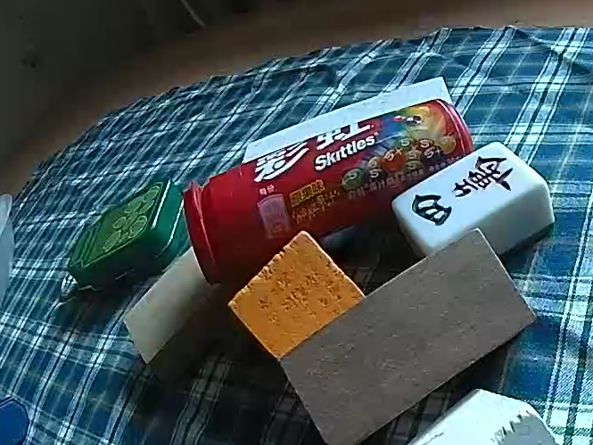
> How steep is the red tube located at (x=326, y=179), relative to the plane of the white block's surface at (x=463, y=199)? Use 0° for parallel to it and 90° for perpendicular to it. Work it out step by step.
Ends: left (x=191, y=244); right (x=467, y=126)
Axis, right to left (right, down, forward): [-0.92, 0.38, -0.05]
Other normal: [-0.47, -0.68, -0.56]
Result: 11 degrees
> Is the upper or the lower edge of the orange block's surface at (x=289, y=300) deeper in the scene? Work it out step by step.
Normal (right, down, forward): [0.03, -0.38, -0.93]
Result: upper
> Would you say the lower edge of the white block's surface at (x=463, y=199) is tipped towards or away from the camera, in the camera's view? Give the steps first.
Normal (right, down, forward): [-0.47, -0.68, -0.56]
Result: towards
